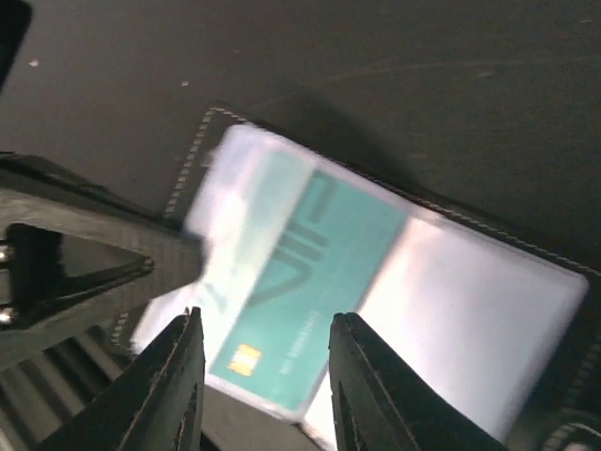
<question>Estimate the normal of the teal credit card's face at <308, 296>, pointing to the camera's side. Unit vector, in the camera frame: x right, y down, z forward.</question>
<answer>(0.22, 0.22, -0.95)</answer>
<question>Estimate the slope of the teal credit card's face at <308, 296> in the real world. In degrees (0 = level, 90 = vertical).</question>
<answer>42°.</answer>
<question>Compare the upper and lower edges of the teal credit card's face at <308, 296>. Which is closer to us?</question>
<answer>Upper.</answer>
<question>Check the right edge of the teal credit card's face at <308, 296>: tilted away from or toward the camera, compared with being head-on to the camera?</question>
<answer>Away.</answer>
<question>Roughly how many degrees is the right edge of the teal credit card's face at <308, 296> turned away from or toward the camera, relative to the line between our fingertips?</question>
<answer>Away by 8°.</answer>
